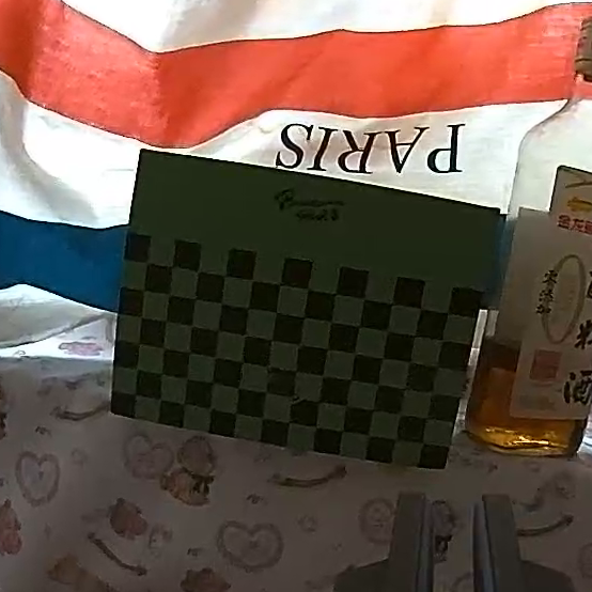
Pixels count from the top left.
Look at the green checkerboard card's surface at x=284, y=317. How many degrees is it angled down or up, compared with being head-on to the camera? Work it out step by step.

Normal (right, down, forward): [-0.10, 0.16, -0.98]
Result: Down by 11 deg

